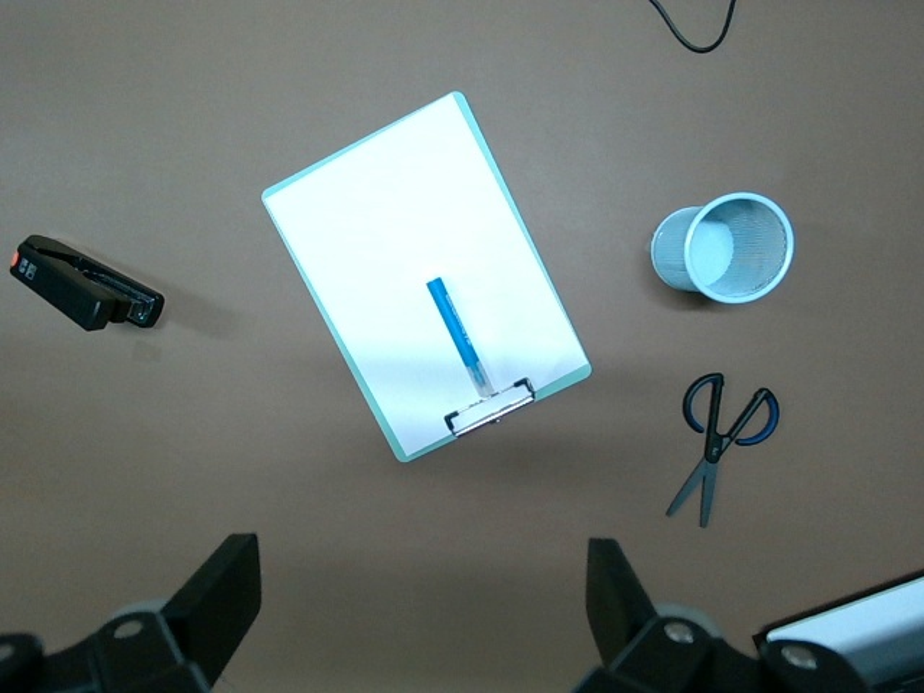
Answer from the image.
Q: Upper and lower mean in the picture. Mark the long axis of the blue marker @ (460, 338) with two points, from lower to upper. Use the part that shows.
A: (488, 397) and (432, 280)
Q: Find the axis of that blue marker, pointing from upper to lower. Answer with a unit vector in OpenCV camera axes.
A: (0.43, 0.89, 0.17)
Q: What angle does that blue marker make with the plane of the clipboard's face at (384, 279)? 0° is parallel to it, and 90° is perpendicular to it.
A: 4°
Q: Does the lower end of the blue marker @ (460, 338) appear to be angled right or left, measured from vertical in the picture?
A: Right
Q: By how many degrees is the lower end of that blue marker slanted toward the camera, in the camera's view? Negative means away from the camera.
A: -9
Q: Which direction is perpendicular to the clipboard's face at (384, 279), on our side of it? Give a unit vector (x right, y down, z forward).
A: (-0.04, 0.13, -0.99)
